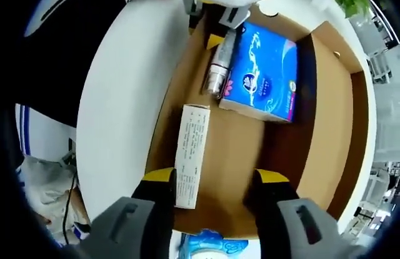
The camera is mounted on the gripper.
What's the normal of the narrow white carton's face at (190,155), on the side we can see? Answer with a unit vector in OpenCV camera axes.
[0.01, -0.03, -1.00]
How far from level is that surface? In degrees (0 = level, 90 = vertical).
3 degrees.
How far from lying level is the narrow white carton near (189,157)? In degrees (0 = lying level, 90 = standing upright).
2 degrees.
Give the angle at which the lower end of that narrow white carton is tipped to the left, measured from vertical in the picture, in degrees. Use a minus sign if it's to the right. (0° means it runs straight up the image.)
6
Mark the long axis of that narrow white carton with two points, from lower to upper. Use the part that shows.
(185,208) and (196,104)
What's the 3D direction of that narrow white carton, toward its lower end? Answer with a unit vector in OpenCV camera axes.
[-0.12, 0.99, -0.03]
